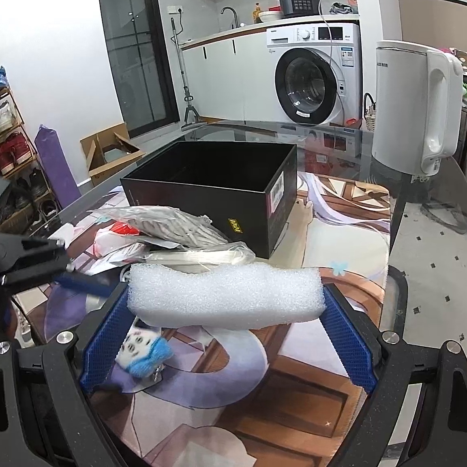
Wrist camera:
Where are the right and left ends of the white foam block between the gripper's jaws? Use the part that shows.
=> (x=323, y=292) and (x=128, y=296)
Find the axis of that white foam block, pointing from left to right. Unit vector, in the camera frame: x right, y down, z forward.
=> x=1.00, y=-0.04, z=-0.03
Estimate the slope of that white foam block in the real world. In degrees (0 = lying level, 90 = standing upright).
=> 4 deg
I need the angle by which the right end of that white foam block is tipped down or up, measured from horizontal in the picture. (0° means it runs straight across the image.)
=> 1 deg up
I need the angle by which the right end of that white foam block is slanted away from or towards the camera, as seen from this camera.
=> 5 deg towards
